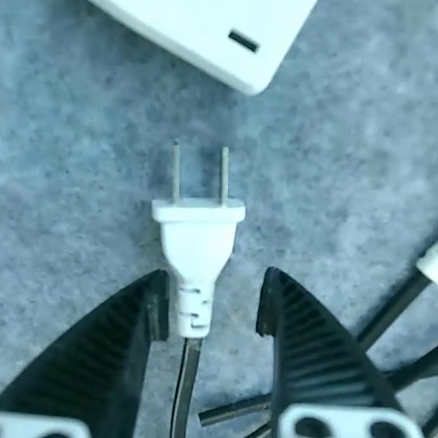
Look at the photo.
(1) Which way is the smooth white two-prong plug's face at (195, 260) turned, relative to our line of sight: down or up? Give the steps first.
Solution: Normal (right, down, forward): [0.04, 0.38, -0.92]
Result: down
